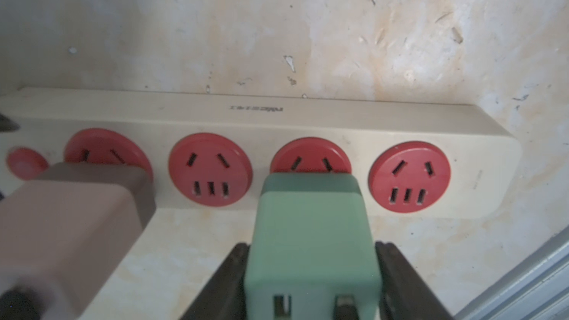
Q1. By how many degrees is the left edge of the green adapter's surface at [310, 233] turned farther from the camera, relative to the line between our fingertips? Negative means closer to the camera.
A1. -2

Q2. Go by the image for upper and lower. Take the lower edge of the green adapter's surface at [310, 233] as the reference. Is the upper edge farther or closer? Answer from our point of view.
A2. farther

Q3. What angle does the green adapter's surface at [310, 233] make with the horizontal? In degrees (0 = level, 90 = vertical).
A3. 88°

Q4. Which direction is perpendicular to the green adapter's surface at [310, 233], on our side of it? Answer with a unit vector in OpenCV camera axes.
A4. [-0.02, -0.79, -0.62]

